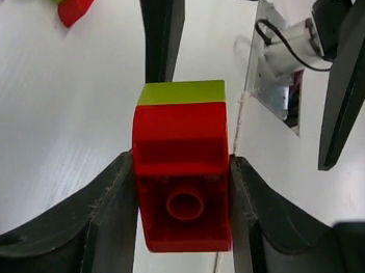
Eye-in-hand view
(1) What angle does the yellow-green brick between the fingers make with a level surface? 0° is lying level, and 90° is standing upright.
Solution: 49°
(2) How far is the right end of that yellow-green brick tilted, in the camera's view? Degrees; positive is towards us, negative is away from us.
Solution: 5
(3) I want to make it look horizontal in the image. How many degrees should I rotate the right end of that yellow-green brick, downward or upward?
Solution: turn it 4° down
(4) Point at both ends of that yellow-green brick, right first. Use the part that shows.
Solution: (224, 90) and (138, 96)
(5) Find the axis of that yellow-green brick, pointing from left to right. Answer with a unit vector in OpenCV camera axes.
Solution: (0.99, -0.07, -0.09)
